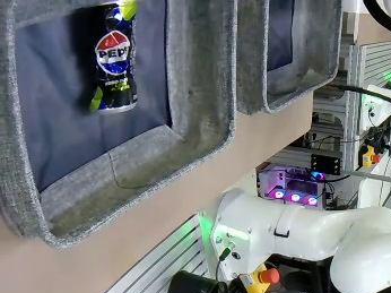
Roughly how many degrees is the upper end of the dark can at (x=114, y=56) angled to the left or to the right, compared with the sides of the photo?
0°
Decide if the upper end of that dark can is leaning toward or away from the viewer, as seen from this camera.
toward the viewer
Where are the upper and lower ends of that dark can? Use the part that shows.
(x=116, y=1) and (x=116, y=112)
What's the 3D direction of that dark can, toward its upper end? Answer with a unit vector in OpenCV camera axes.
x=-0.03, y=-0.93, z=-0.36
